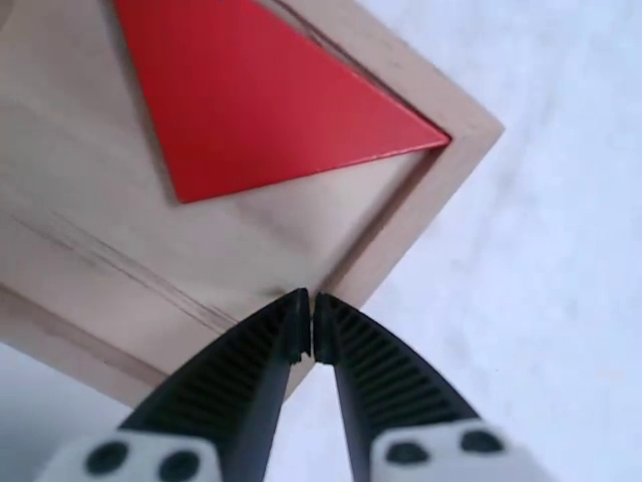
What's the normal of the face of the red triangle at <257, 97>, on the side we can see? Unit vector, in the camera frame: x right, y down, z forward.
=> x=0.02, y=0.36, z=-0.93
